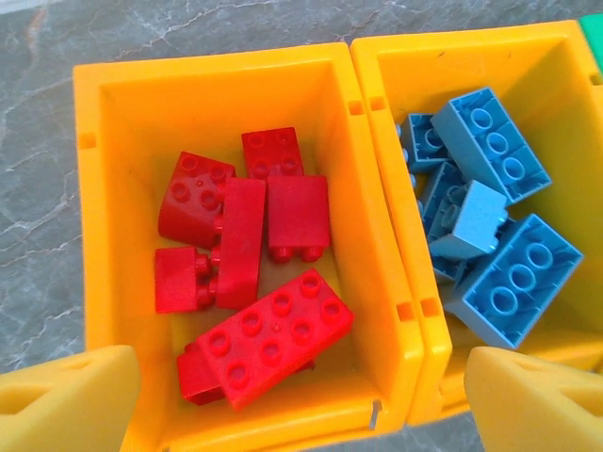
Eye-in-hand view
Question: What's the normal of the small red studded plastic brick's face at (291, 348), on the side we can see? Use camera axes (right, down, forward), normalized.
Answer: x=-0.01, y=-0.39, z=-0.92

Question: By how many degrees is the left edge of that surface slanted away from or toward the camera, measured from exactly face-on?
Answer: 2° away from the camera.

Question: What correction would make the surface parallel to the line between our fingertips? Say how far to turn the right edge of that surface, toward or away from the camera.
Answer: Turn it 1° toward the camera.

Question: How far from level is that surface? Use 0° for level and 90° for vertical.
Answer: 11°.

